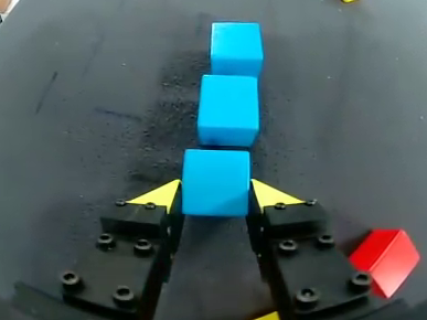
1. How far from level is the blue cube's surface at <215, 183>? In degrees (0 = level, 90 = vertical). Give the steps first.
Normal (right, down, forward): (0.00, -0.21, -0.98)
Up: (-0.02, -0.23, -0.97)
Result: 2 degrees
